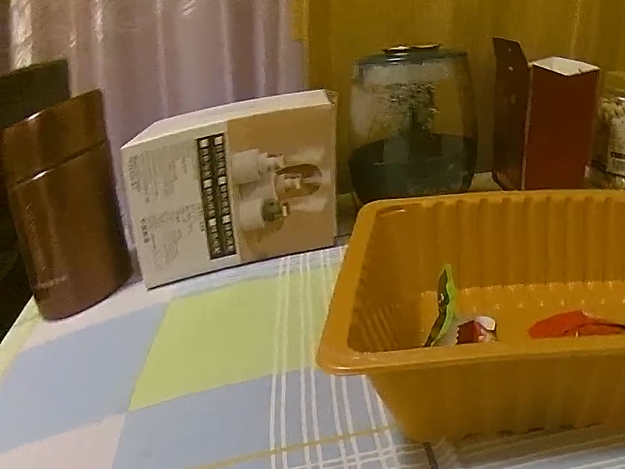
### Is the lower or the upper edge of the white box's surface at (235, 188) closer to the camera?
The upper edge

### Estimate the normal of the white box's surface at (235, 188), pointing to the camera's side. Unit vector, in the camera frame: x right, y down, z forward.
x=0.04, y=0.30, z=-0.95

